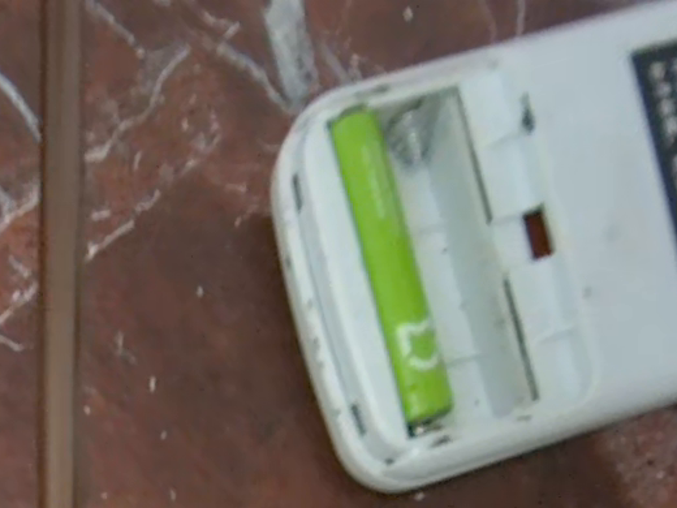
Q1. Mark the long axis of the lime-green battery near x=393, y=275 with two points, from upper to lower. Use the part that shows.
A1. x=350, y=110 and x=432, y=424

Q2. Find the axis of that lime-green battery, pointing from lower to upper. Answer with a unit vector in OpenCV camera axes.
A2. [-0.32, -0.86, 0.40]

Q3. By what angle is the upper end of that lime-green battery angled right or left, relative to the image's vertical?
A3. 15° left

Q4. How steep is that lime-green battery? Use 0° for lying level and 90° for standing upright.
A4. 4°

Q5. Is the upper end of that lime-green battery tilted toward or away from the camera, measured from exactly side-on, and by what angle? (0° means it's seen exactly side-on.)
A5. 22° away

